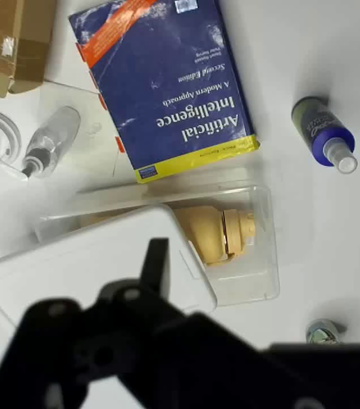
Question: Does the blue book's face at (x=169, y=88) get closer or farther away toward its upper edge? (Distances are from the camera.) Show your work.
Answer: Normal (right, down, forward): x=-0.02, y=0.49, z=-0.87
Result: closer

